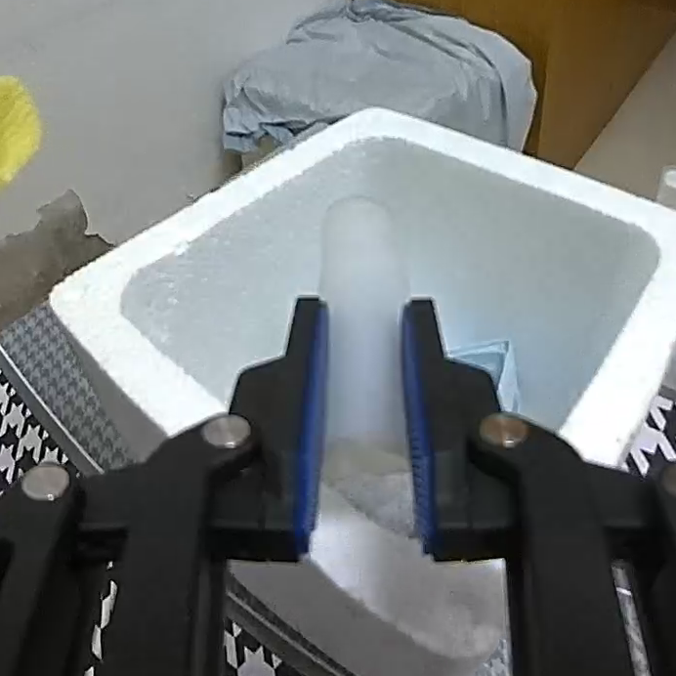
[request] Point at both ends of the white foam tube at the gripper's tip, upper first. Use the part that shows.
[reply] (358, 197) and (369, 458)
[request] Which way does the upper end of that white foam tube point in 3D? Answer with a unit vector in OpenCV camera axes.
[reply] x=0.00, y=-0.74, z=0.67
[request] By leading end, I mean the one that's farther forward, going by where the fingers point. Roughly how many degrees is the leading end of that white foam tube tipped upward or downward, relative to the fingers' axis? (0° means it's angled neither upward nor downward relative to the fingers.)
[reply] 16 deg up
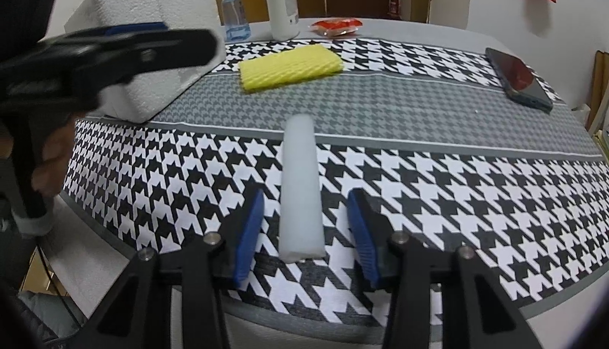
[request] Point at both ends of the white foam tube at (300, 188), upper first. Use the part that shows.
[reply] (299, 114) and (301, 262)
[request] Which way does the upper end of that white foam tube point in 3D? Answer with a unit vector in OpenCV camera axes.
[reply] x=-0.02, y=-0.77, z=0.63
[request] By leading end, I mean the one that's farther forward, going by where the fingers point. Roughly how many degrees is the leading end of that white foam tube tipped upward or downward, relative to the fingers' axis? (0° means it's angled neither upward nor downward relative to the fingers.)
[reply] 26 deg up
